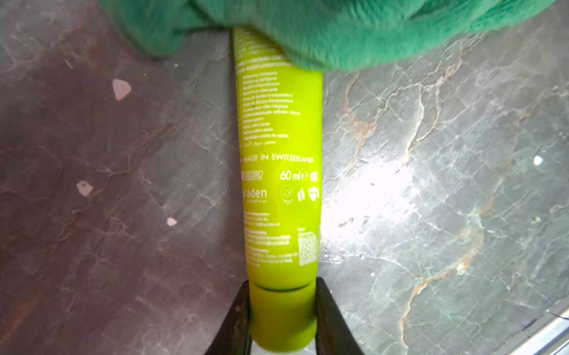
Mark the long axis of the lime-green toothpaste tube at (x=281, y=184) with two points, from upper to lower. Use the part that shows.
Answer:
(x=275, y=26) and (x=287, y=351)
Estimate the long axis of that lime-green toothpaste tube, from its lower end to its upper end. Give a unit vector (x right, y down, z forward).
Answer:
x=-0.04, y=-1.00, z=0.01
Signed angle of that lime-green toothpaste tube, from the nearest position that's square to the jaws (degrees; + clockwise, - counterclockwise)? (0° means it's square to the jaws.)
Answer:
-2
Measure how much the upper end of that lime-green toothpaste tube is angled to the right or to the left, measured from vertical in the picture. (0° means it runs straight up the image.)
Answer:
2 degrees left.
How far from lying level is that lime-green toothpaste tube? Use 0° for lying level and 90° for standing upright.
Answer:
7 degrees.
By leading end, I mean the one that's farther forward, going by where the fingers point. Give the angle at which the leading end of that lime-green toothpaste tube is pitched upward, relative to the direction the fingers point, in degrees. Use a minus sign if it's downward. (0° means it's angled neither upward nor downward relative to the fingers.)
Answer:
62
